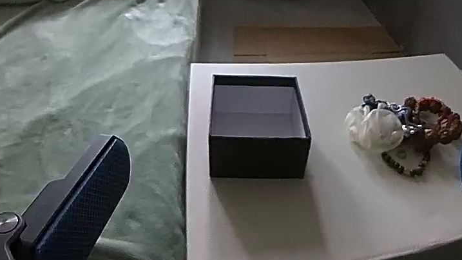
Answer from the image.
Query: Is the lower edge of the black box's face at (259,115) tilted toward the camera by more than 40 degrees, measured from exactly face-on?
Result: Yes.
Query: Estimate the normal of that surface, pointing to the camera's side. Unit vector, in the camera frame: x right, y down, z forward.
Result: x=-0.01, y=-0.80, z=-0.59
